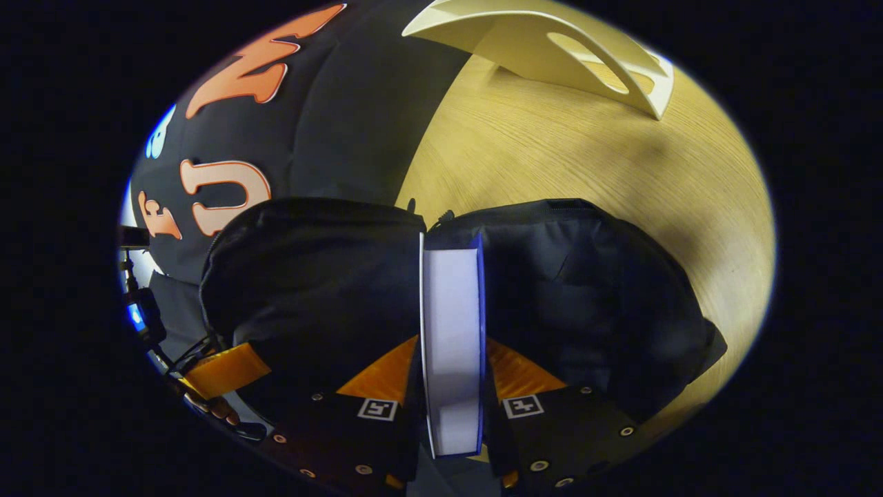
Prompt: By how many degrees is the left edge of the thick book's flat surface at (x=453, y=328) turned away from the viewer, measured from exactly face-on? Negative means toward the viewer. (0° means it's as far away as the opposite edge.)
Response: -3

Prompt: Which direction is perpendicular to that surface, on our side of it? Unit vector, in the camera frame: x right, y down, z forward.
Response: (-0.01, -0.31, -0.95)

